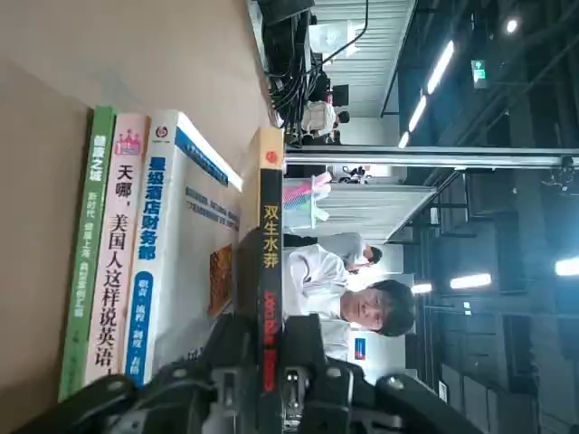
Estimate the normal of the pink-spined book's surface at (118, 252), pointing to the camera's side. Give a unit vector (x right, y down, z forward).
(-0.06, -0.16, -0.98)
